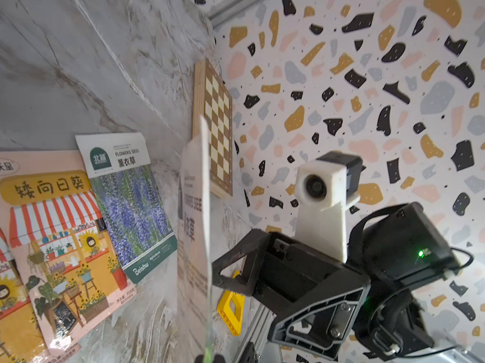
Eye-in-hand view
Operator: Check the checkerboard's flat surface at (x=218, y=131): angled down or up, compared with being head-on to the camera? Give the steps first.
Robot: Normal (right, down, forward): [0.92, -0.17, -0.35]
Result: up
